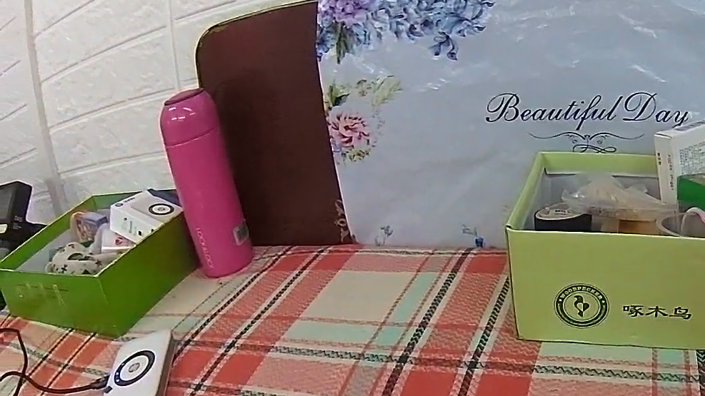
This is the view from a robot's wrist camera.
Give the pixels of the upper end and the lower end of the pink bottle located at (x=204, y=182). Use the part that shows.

(x=182, y=91) and (x=233, y=273)

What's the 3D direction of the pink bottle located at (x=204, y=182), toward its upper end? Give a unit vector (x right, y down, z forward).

x=-0.20, y=-0.91, z=-0.36

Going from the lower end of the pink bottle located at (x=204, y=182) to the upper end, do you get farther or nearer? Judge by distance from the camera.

Nearer

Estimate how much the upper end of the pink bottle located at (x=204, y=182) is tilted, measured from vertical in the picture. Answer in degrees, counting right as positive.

-16

